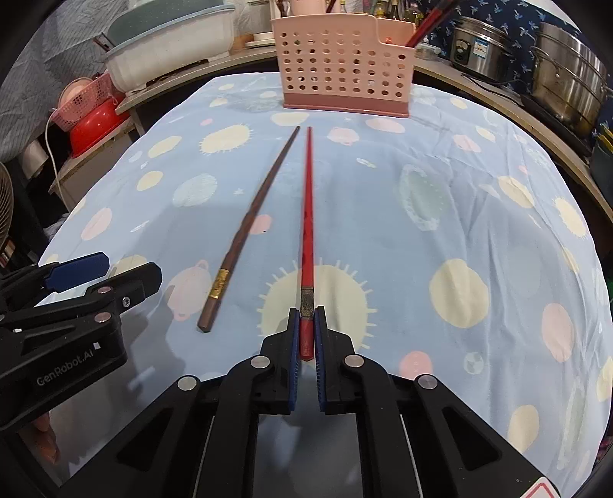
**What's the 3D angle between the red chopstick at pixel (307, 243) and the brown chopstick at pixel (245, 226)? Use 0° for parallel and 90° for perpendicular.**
11°

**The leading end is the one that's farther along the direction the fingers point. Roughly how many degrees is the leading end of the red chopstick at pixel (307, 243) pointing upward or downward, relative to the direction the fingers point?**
40° upward

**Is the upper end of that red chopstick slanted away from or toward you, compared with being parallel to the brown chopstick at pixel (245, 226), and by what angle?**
2° away from me

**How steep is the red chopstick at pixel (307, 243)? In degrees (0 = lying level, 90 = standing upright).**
2°

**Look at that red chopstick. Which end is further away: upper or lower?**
The upper end

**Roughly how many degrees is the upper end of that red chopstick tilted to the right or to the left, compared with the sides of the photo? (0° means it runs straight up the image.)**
1° to the right

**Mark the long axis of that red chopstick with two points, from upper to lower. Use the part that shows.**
(309, 126) and (306, 361)

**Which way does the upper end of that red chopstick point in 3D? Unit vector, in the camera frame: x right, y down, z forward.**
[0.01, -0.80, 0.60]

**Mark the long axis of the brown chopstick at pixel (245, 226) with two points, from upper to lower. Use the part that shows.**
(299, 126) and (202, 331)

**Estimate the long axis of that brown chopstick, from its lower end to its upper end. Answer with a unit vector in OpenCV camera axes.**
[0.20, -0.79, 0.57]

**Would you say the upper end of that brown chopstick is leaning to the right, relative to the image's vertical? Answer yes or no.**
Yes

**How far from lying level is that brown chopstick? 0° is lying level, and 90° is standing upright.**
1°

